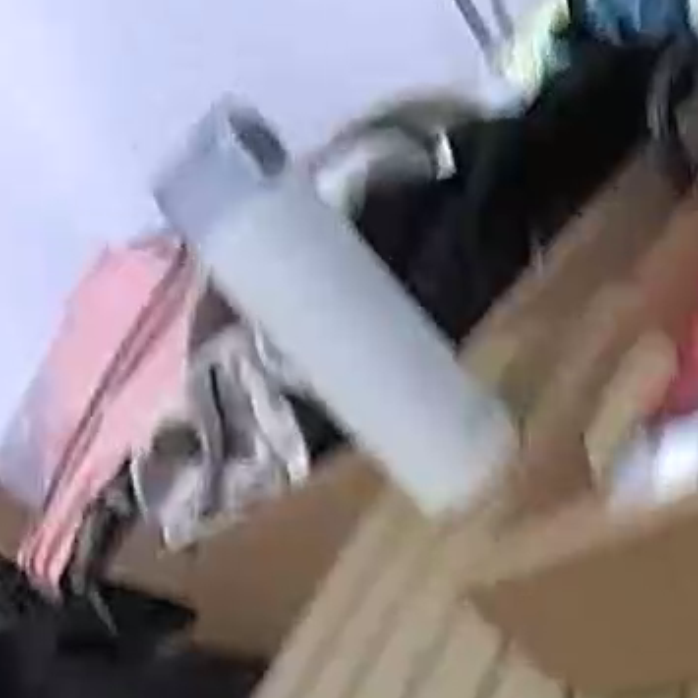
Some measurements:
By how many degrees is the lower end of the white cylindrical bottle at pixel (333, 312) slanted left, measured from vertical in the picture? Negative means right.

-39

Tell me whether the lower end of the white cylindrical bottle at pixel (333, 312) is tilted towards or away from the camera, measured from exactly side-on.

away from the camera

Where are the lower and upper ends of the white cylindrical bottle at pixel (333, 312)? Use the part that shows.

(485, 492) and (191, 130)

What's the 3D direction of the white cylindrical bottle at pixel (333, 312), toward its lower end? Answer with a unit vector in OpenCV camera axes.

[0.65, 0.73, 0.20]

